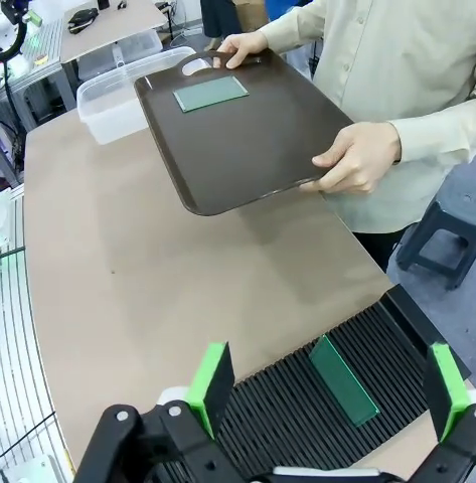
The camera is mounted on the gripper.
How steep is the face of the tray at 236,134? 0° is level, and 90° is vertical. 3 deg
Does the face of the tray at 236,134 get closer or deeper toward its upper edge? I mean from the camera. deeper
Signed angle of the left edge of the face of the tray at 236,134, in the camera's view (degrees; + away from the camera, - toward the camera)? 5
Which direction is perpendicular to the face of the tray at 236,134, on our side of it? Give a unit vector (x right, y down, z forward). (-0.07, -0.58, -0.81)
